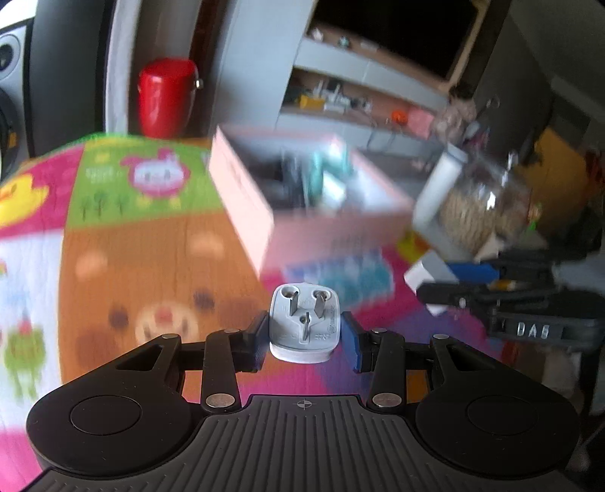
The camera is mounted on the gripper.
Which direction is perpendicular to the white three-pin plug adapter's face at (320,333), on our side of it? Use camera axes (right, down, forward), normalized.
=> (0.16, -0.66, -0.74)
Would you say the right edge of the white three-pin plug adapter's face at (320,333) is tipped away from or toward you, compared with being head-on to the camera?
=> Away from me
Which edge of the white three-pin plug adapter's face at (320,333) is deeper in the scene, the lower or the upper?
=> The upper edge
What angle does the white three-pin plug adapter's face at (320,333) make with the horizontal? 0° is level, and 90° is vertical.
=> 11°
